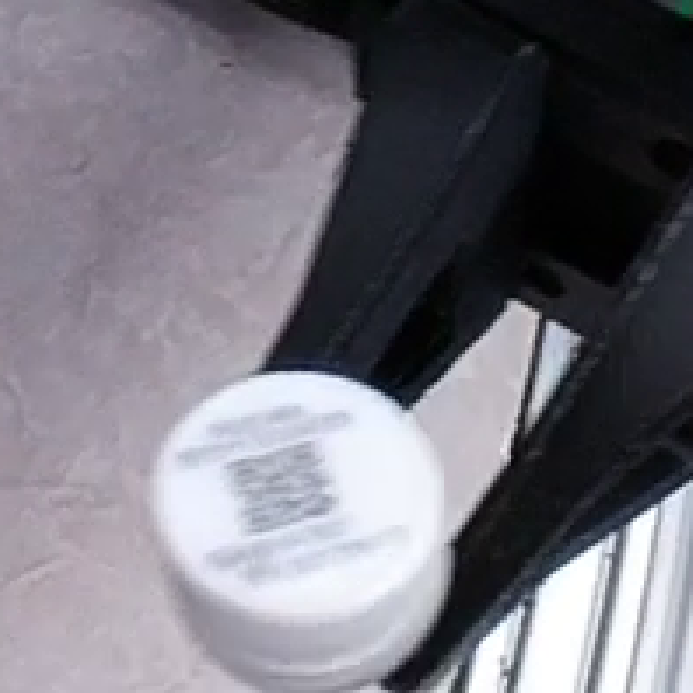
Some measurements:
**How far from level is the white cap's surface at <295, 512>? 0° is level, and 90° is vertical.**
9°.

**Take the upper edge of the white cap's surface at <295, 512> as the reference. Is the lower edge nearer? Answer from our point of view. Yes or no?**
Yes.

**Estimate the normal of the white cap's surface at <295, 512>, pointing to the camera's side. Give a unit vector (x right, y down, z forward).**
(0.01, -0.36, -0.93)

